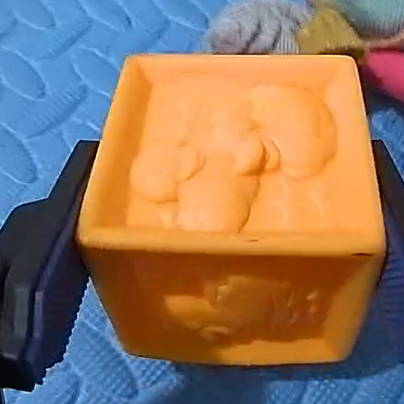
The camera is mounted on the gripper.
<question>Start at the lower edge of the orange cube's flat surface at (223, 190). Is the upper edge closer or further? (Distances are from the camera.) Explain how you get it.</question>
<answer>Normal (right, down, forward): [-0.10, -0.58, -0.81]
Result: Further</answer>
